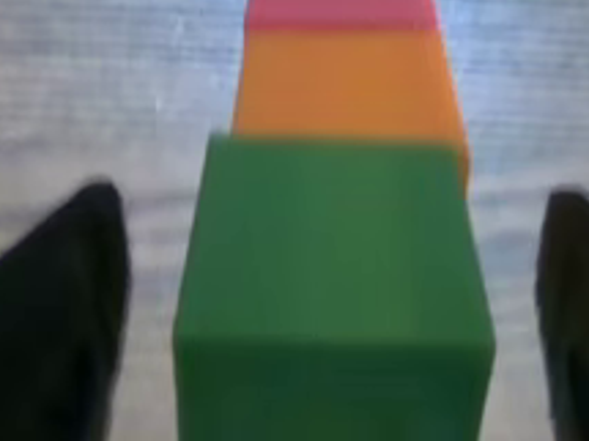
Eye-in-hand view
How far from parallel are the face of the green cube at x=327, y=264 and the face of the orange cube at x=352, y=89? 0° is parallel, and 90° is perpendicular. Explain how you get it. Normal (right, down, forward): x=0.01, y=-0.74, z=-0.67
Other normal: x=0.02, y=-0.75, z=-0.66
Result: 1 deg
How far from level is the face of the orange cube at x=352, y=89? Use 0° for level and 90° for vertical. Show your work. Normal (right, down, forward): x=0.02, y=-0.75, z=-0.66
Up: x=-0.02, y=0.65, z=-0.76
Result: 89 deg
